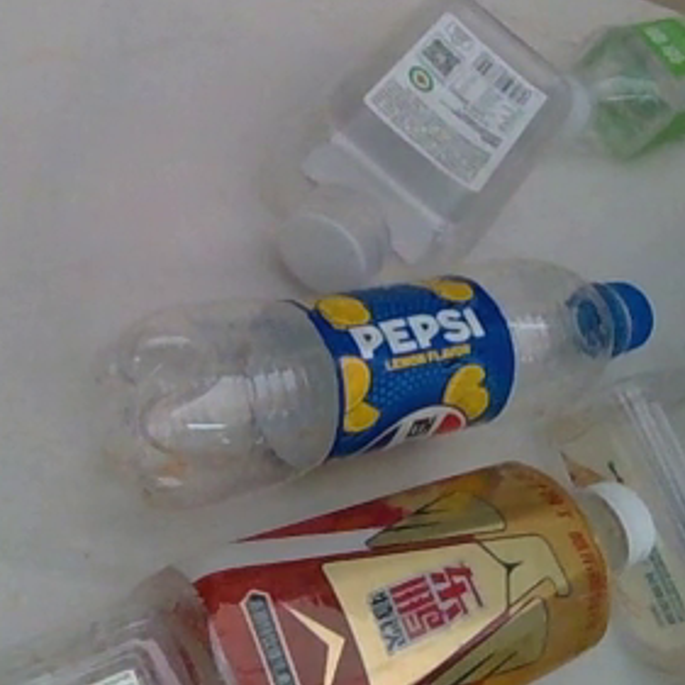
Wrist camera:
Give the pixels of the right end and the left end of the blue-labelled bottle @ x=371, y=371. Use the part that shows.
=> x=650, y=308 and x=108, y=429
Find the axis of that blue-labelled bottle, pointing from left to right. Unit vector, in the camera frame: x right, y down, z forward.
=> x=0.81, y=-0.17, z=0.56
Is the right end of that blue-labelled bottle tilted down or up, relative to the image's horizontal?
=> up
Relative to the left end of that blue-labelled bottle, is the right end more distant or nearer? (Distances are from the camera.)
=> more distant
